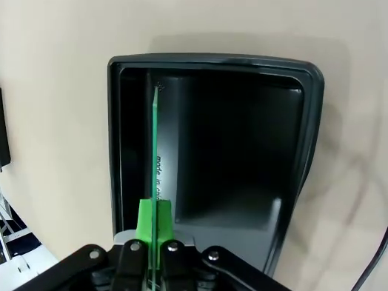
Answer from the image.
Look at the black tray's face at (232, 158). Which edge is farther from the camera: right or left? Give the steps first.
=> Normal (right, down, forward): (-0.55, 0.23, -0.80)
Result: Left
